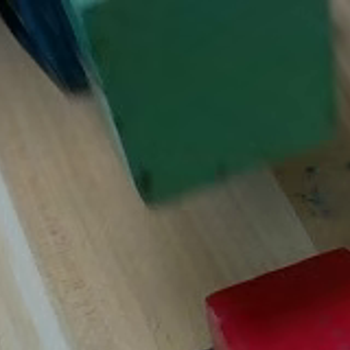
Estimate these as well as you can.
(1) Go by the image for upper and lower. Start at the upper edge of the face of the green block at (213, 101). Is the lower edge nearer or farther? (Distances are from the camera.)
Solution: Farther.
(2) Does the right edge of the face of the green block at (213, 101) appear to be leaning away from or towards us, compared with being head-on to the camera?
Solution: Away.
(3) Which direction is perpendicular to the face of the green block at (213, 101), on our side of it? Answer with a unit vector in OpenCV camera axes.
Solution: [0.29, 0.62, -0.73]
